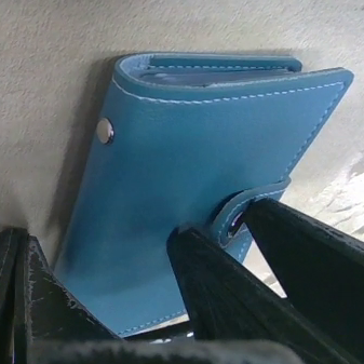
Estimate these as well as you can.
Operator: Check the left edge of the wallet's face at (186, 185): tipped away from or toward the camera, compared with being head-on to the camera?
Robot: Toward
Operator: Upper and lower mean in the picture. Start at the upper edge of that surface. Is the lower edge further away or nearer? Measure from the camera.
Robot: Further away
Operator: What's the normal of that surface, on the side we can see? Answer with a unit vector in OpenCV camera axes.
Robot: (0.51, 0.62, -0.59)
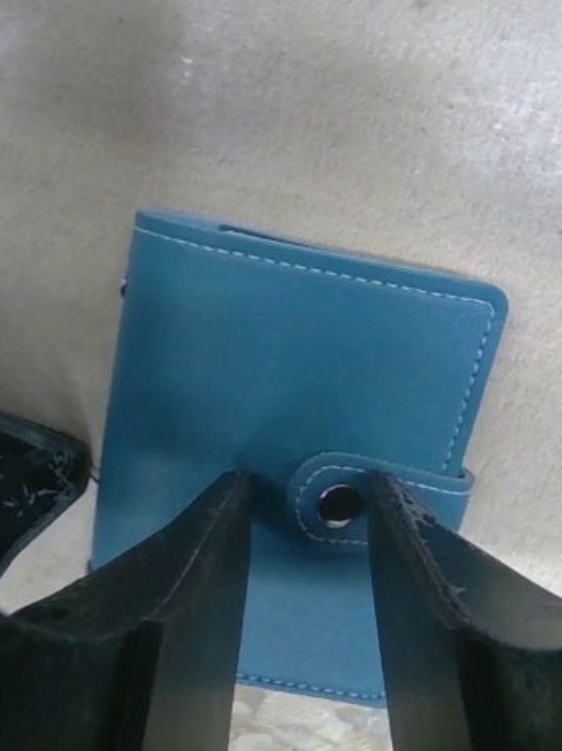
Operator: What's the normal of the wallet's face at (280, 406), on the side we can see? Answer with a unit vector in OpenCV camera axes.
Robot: (-0.04, 0.28, -0.96)
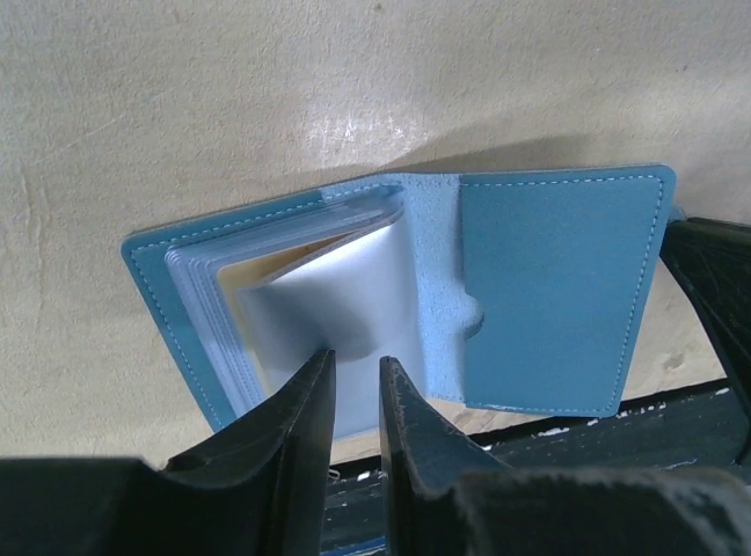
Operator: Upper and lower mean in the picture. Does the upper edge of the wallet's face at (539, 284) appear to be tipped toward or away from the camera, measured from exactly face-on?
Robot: Toward
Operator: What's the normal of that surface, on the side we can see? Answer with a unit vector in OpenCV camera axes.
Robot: (-0.14, 0.58, -0.80)
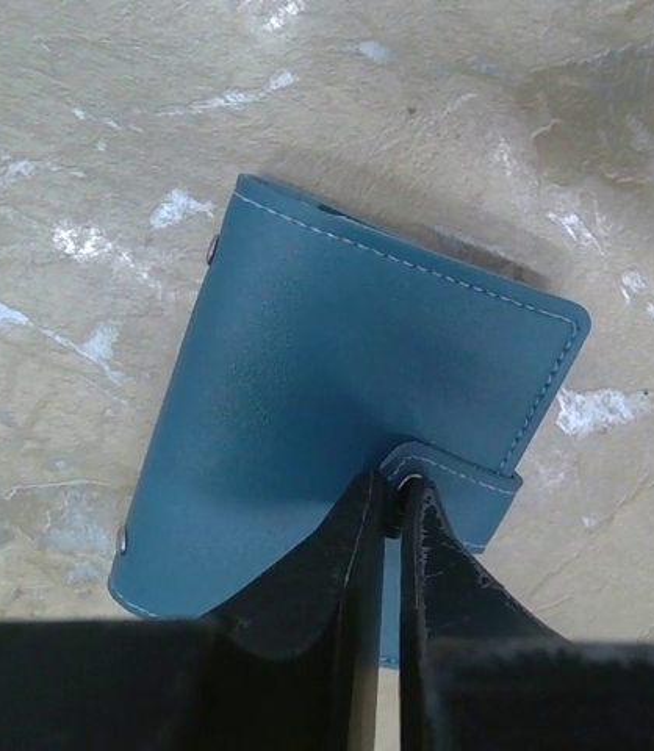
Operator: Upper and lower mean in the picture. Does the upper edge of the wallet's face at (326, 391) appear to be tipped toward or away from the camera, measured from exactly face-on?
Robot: Toward
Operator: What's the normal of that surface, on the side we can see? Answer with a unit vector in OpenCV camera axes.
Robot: (-0.07, 0.37, -0.93)
